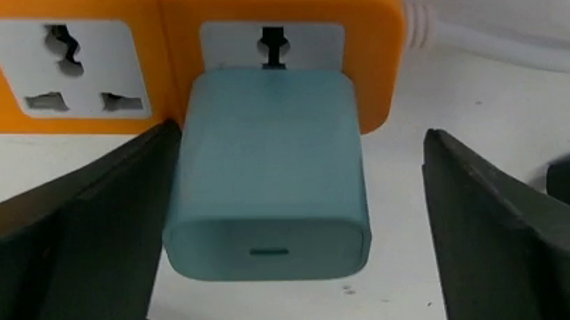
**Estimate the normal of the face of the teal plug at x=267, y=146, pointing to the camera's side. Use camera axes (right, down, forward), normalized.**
(0.01, -0.57, -0.82)

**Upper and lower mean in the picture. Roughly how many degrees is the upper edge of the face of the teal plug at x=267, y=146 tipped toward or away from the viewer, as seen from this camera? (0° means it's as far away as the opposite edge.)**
36 degrees away from the viewer.

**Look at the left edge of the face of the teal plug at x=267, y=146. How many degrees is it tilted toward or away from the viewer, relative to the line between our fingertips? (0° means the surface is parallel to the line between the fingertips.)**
3 degrees toward the viewer.

